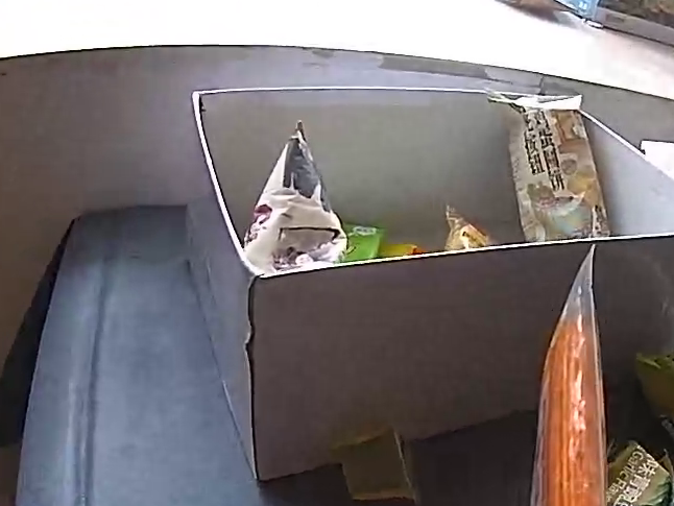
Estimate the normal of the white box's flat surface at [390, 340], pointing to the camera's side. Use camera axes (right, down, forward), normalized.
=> x=0.32, y=0.53, z=-0.78
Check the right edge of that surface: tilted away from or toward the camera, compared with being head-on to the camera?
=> away
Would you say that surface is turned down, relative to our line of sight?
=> yes
